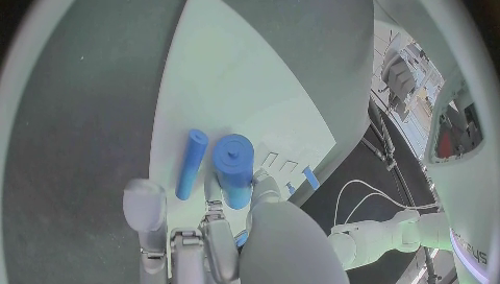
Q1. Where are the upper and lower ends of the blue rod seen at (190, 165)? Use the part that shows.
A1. (202, 131) and (180, 200)

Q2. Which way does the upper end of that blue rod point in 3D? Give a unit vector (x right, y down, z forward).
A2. x=0.54, y=-0.78, z=-0.32

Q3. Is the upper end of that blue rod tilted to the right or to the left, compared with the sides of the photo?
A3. Right

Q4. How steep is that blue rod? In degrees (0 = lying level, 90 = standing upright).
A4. 1 degree

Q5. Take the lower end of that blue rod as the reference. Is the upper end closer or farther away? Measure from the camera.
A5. Closer

